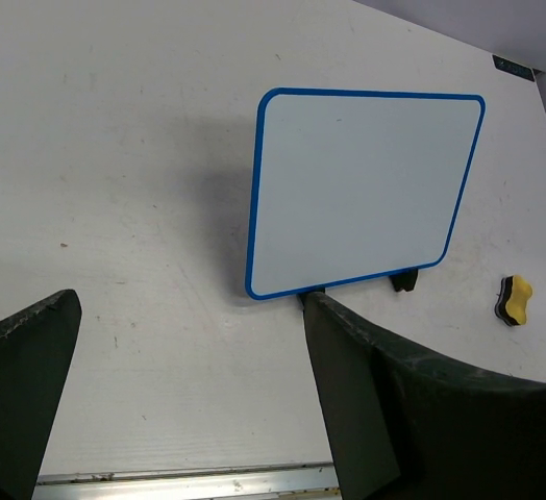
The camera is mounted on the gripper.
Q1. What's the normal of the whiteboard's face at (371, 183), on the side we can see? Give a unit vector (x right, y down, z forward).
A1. [0.45, 0.36, -0.82]

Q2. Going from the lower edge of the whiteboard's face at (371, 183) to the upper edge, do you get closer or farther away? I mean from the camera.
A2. closer

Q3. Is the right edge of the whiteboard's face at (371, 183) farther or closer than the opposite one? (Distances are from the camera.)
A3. farther

